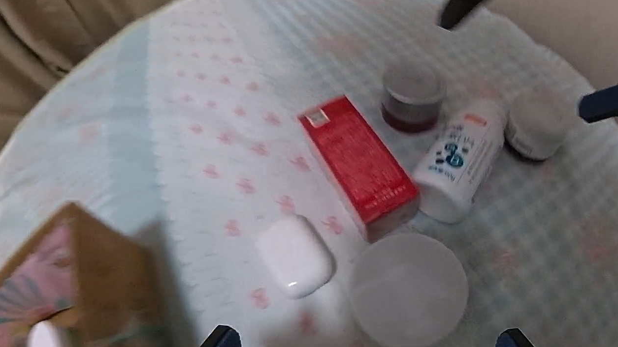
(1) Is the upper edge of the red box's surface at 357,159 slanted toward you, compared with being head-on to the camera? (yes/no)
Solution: No.
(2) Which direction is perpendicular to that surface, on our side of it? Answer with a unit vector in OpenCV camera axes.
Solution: (-0.20, -0.47, -0.86)
